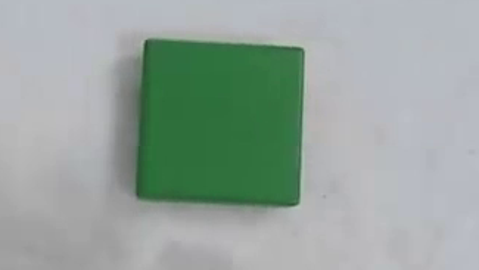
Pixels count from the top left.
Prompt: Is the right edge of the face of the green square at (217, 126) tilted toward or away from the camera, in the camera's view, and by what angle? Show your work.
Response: Normal (right, down, forward): x=0.17, y=-0.17, z=-0.97
Result: 8° away

